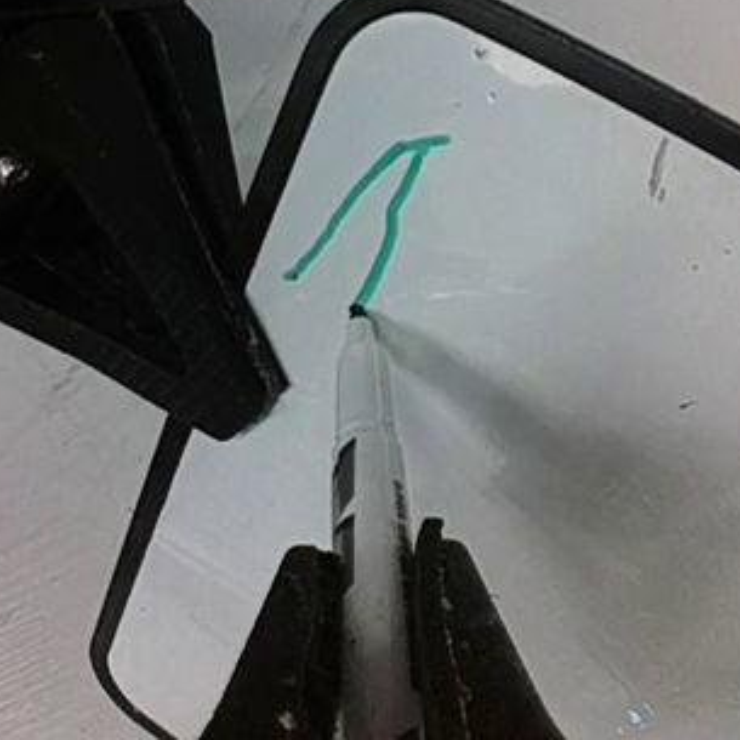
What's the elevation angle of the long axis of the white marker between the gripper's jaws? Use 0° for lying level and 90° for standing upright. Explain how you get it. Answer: Ends: lower (385, 739); upper (358, 306)
Axis, upper to lower (right, down, forward): x=0.04, y=0.57, z=-0.82
Up: x=0.13, y=-0.41, z=-0.90
Result: 31 deg.
